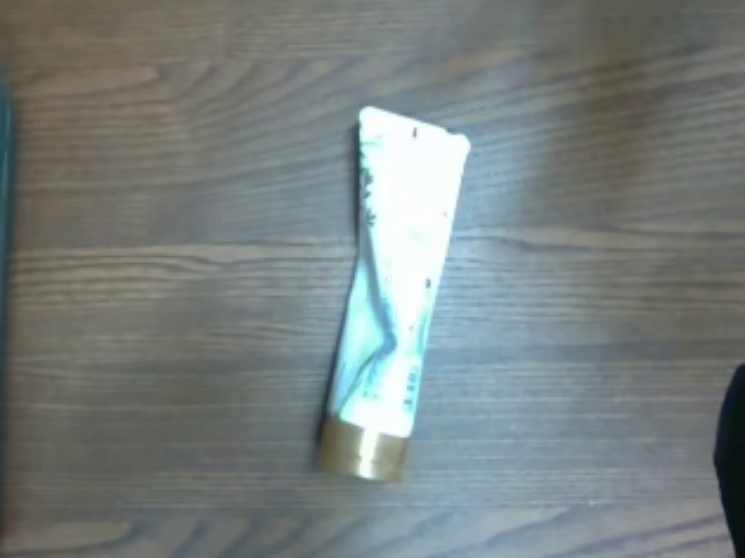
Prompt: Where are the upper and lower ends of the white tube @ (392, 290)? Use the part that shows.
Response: (421, 116) and (360, 477)

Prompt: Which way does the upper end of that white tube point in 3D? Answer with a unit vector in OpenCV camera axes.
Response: (0.18, -0.97, 0.17)

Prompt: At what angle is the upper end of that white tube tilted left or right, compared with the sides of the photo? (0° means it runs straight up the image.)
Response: right by 10°

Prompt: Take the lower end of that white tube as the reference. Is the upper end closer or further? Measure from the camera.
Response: further

